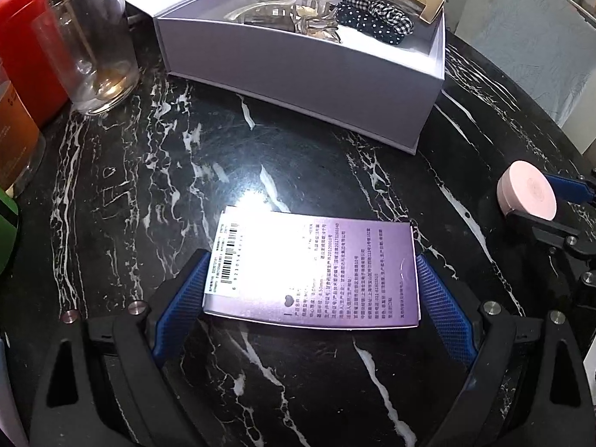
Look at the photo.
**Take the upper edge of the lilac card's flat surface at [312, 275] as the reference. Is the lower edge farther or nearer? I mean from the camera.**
Nearer

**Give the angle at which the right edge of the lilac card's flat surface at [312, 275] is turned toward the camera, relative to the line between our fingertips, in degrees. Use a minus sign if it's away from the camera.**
-1

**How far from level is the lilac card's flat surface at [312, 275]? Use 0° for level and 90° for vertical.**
2 degrees

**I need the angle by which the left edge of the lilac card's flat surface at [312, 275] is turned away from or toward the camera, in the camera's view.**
2 degrees toward the camera

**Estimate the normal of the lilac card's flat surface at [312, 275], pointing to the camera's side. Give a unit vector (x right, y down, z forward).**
[-0.01, -0.43, -0.90]

